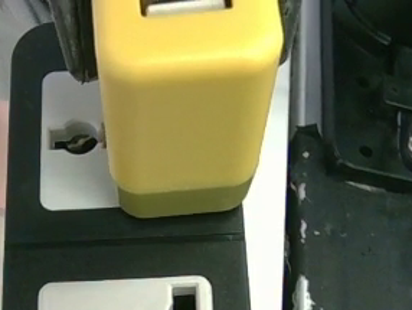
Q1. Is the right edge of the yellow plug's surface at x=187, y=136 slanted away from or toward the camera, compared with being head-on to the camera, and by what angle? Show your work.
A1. Normal (right, down, forward): (0.08, 0.83, -0.55)
Result: 7 degrees away

